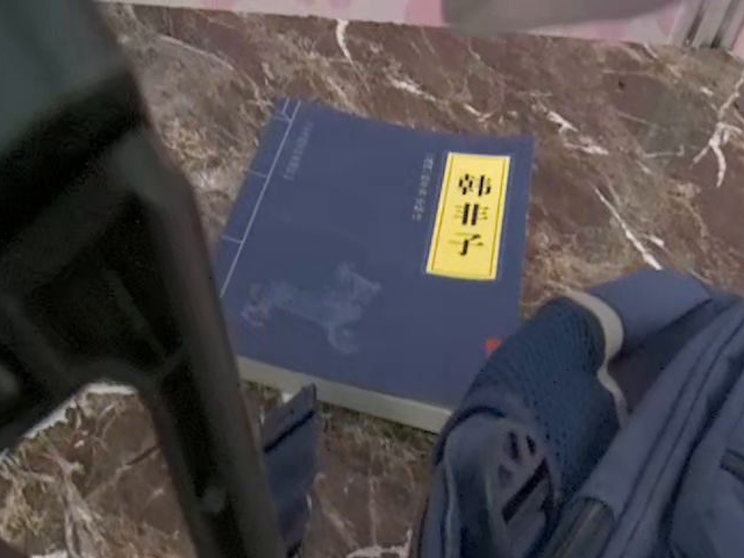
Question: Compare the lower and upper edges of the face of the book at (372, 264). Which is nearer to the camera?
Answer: Lower.

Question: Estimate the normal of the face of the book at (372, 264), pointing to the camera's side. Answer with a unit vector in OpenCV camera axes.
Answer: [0.09, -0.83, -0.55]

